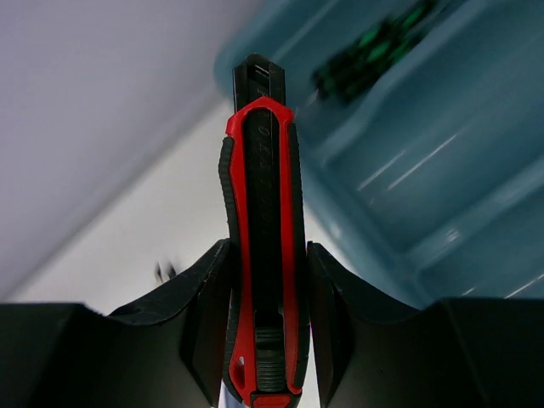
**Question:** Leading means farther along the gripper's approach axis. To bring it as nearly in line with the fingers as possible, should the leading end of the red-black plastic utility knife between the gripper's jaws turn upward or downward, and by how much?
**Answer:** Turn it downward by 44°.

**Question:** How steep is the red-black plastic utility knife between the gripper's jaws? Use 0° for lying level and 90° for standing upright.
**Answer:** 12°.

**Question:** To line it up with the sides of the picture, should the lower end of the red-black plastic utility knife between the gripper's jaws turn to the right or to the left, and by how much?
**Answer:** Turn it to the left by 2°.

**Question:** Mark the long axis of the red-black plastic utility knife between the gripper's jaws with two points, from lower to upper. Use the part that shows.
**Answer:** x=270, y=407 and x=257, y=55

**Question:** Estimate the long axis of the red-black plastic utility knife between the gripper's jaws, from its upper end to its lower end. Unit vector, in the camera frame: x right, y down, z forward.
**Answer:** (0.03, 1.00, 0.05)

